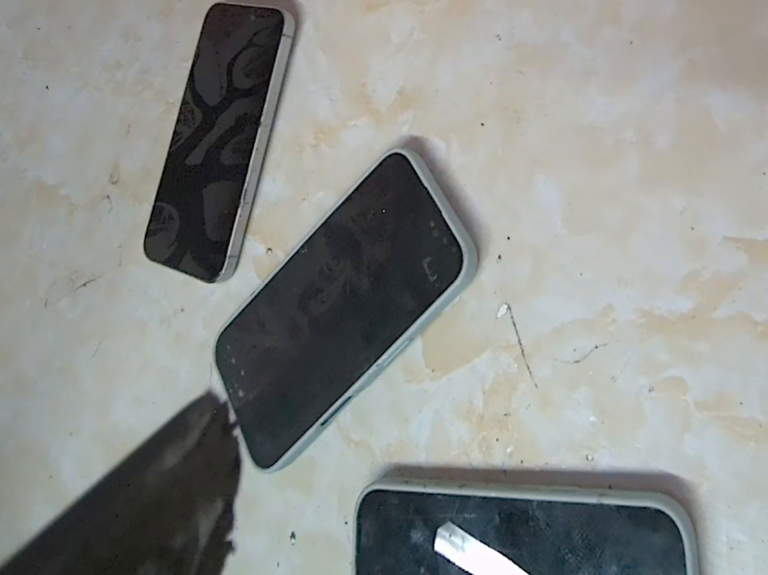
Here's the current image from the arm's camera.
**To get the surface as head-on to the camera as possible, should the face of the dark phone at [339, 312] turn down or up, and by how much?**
Turn it up by 2 degrees.

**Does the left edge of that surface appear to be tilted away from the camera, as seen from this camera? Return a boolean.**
True

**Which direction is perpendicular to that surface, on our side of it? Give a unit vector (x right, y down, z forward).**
[-0.61, 0.01, -0.79]

